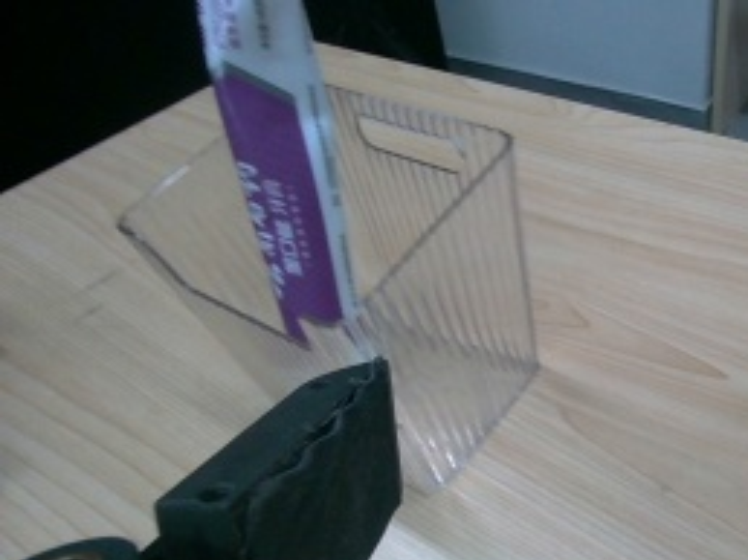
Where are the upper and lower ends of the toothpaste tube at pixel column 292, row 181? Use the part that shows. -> column 249, row 1 and column 329, row 336
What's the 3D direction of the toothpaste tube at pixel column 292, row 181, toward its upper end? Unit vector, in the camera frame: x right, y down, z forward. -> (-0.18, -0.97, -0.16)
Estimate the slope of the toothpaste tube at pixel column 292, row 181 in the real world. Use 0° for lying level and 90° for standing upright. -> 59°
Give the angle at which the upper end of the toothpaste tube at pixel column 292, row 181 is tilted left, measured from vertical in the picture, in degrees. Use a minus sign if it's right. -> 13
